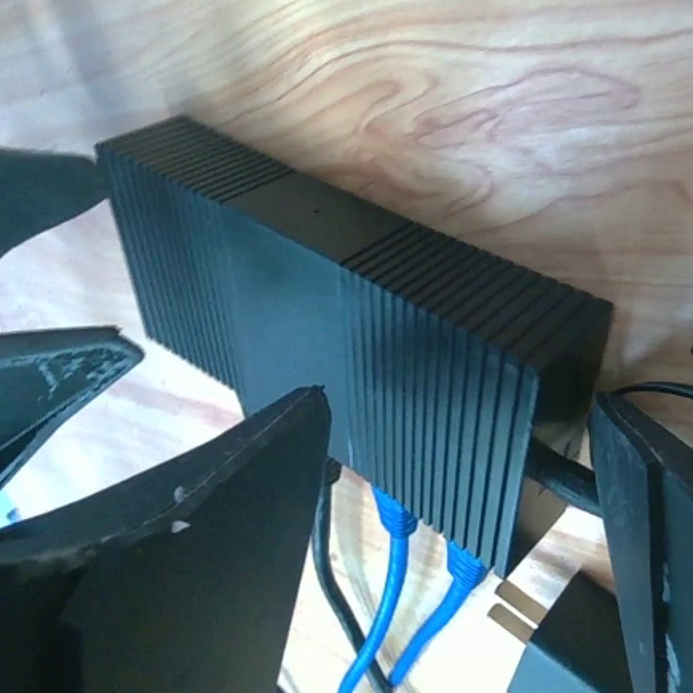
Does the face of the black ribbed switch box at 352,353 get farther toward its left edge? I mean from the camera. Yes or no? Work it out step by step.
Normal (right, down, forward): [-0.70, 0.44, -0.56]
Result: Yes
